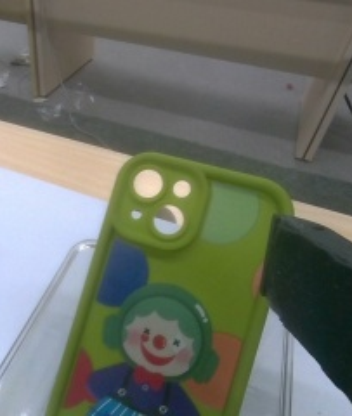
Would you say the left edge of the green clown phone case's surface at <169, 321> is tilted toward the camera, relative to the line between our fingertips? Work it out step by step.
Normal (right, down, forward): (-0.01, -0.16, -0.99)
Line between the fingertips: (0.97, 0.01, 0.23)
Result: no

